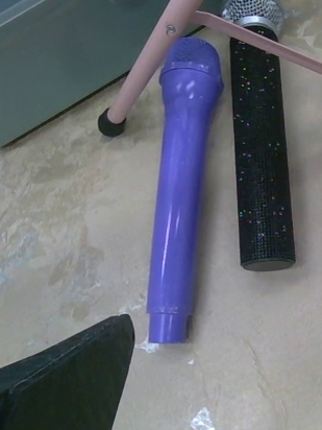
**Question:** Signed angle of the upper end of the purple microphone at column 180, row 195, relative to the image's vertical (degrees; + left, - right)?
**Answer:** -5

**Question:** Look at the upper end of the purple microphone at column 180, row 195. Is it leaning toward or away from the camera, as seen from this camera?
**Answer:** Away from the camera

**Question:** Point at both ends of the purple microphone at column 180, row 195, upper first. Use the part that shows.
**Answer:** column 194, row 37 and column 167, row 343

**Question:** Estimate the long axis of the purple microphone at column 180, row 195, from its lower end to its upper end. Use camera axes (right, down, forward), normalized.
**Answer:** (0.10, -0.97, 0.24)

